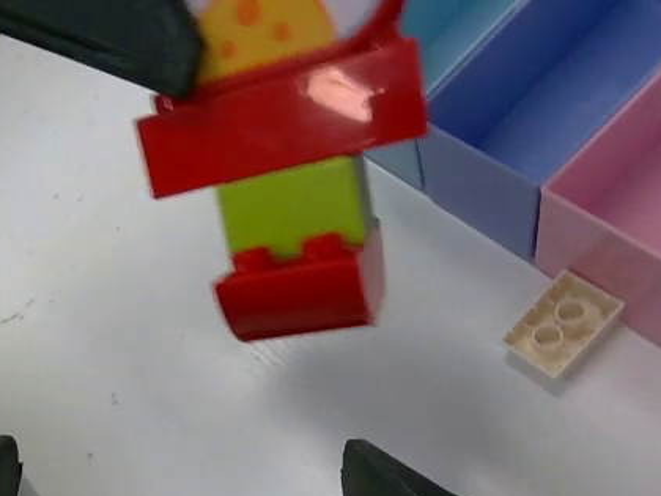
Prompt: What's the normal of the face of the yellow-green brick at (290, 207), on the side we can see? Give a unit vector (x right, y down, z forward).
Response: (-0.14, 0.04, -0.99)

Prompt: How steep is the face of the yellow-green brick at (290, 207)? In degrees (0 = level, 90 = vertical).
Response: 31°.

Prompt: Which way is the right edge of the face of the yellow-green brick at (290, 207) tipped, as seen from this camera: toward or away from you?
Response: Toward.

